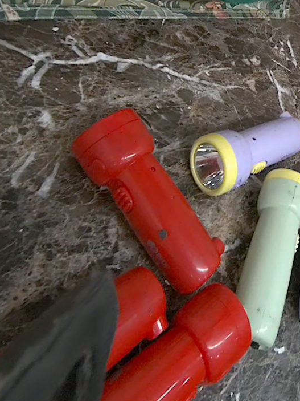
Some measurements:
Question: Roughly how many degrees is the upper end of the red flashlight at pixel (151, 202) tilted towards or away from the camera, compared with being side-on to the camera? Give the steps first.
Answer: Ends: upper (98, 121); lower (204, 283)
Axis, lower to upper (right, down, forward): x=-0.58, y=-0.82, z=-0.02
Result: 1 deg towards the camera

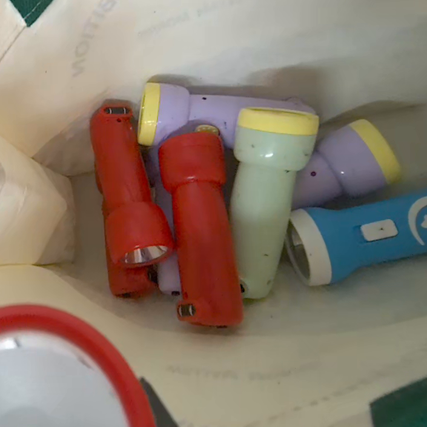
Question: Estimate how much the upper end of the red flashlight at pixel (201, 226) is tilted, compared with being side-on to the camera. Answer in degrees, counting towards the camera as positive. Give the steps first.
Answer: Ends: upper (188, 132); lower (216, 326)
Axis, lower to upper (right, down, forward): x=-0.13, y=-0.97, z=0.18
Result: -10

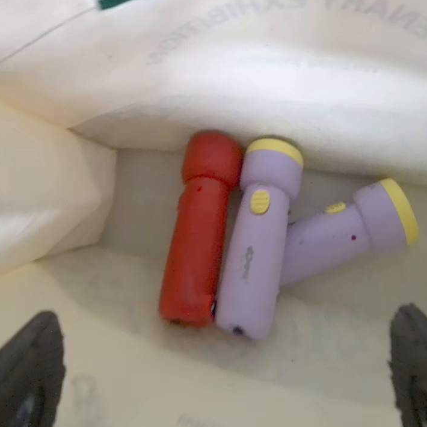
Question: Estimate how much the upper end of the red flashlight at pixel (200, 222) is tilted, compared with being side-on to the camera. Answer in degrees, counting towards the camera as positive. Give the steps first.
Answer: Ends: upper (214, 131); lower (184, 324)
Axis, lower to upper (right, down, forward): x=0.14, y=-0.94, z=0.30
Result: -17

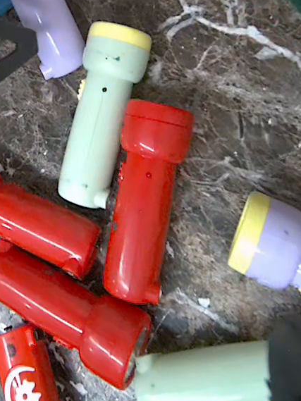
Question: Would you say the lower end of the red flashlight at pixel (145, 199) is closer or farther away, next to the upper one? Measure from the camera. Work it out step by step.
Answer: Ends: lower (125, 301); upper (164, 105)
Axis, upper to lower (right, down, forward): x=-0.23, y=0.96, z=0.14
Result: farther away

